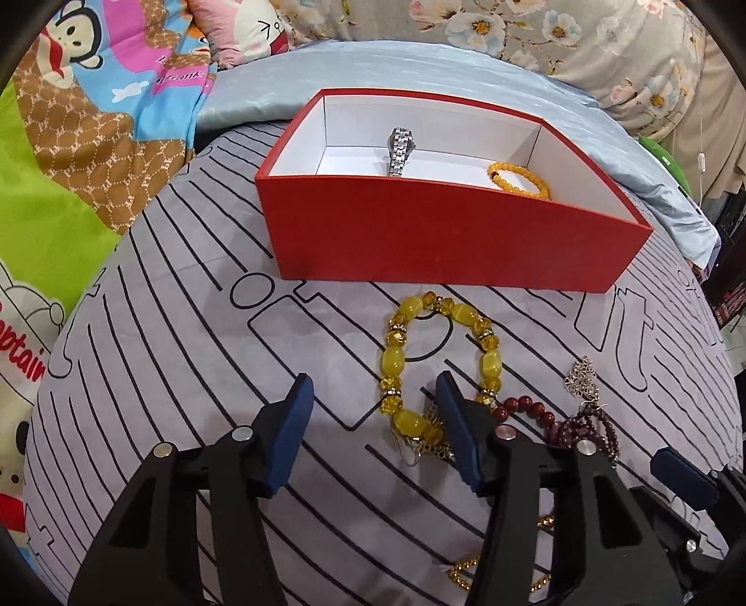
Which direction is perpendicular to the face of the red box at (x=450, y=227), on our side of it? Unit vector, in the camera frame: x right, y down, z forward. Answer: (-0.01, 0.83, -0.55)
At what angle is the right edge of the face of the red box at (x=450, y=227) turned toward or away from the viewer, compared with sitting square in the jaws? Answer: 1 degree toward the viewer
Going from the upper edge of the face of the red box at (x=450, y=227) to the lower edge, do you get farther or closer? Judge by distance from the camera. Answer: Farther
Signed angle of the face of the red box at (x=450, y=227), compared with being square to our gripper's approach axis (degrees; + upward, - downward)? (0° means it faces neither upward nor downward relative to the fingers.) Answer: -41
